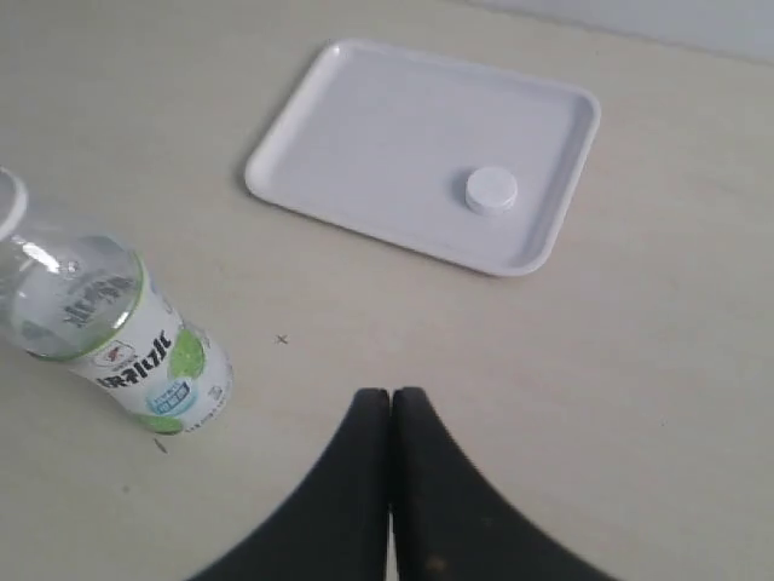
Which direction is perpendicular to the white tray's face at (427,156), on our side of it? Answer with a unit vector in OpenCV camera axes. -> (-0.10, -0.45, -0.89)
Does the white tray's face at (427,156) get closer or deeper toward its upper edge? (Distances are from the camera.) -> Deeper
